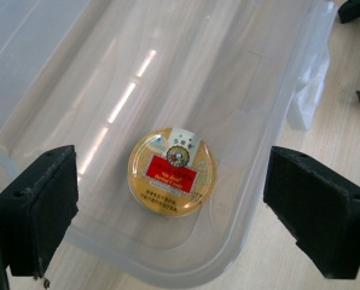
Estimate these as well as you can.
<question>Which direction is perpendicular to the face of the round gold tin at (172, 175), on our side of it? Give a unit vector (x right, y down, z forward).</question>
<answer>(0.13, -0.29, -0.95)</answer>
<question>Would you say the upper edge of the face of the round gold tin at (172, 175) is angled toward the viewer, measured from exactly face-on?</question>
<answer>No.</answer>
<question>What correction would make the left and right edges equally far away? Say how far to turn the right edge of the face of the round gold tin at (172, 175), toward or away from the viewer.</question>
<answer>Turn it 6° toward the viewer.</answer>
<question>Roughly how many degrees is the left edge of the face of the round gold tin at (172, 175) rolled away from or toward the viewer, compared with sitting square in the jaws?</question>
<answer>1° toward.</answer>
